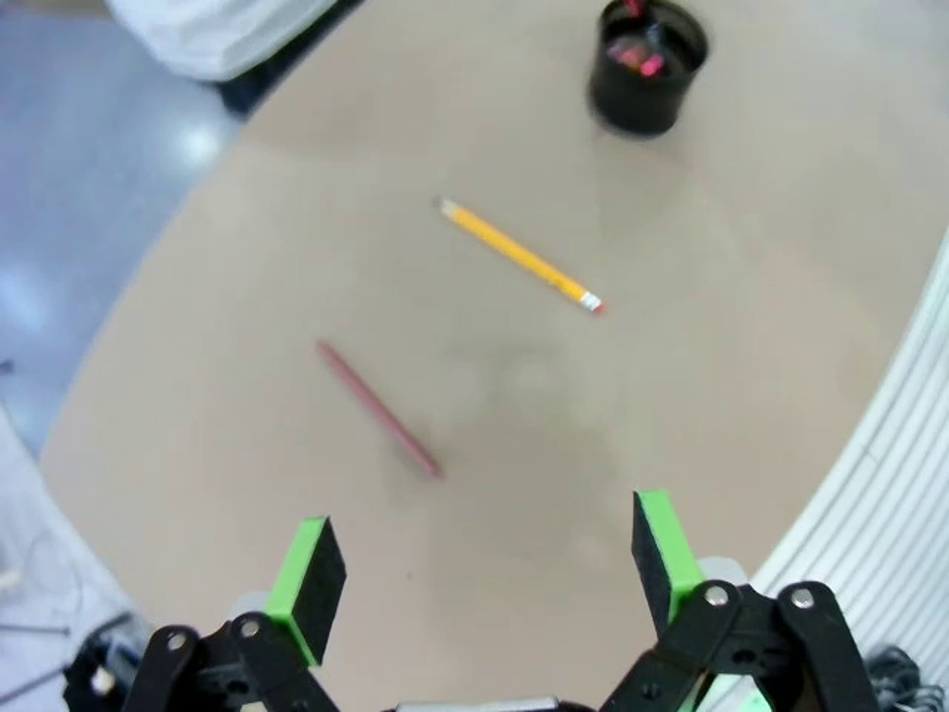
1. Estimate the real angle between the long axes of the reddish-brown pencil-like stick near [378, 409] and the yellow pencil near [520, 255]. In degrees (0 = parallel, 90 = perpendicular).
11 degrees
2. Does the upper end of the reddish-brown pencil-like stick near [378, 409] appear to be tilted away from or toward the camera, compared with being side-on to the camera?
Away
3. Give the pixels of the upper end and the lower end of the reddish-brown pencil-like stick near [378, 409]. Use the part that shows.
[318, 341] and [440, 476]
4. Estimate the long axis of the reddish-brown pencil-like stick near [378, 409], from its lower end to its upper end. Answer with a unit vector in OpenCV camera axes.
x=-0.69, y=-0.71, z=0.14
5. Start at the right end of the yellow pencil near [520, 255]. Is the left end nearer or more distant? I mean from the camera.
More distant
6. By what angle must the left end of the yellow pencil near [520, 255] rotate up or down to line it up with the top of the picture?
Turn it down by 33 degrees
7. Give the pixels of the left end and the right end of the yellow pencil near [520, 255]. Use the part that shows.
[436, 202] and [603, 310]
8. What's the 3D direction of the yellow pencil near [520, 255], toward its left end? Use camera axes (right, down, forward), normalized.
x=-0.81, y=-0.57, z=0.14
